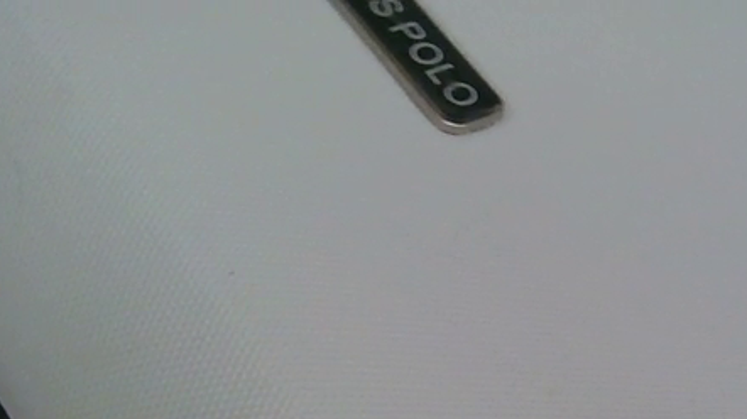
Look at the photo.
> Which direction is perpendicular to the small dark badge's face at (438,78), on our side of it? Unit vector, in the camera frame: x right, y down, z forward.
(0.11, -0.61, -0.79)
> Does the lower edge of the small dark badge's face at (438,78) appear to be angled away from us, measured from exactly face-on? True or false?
False
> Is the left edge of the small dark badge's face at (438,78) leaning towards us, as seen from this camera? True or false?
True
